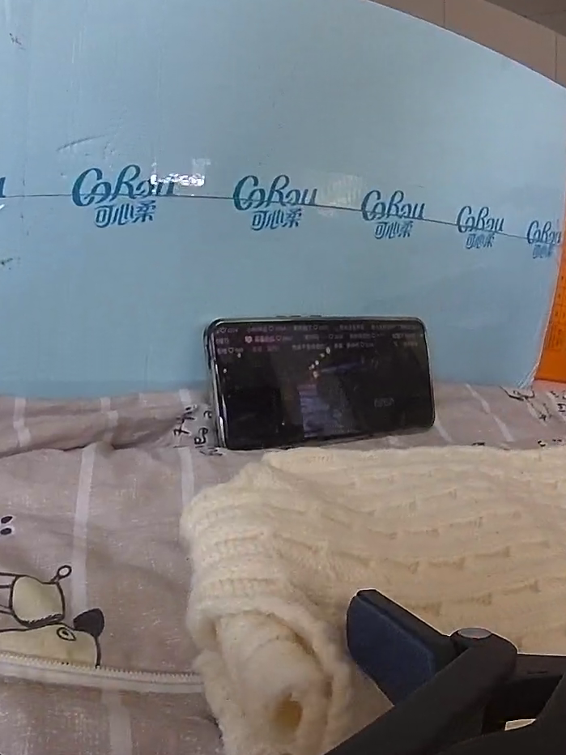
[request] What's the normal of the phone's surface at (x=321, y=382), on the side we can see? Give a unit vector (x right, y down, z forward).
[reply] [0.49, -0.13, -0.86]
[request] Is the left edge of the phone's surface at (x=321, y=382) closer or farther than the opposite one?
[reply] closer
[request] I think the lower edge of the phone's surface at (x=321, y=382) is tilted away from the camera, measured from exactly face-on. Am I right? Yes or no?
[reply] no
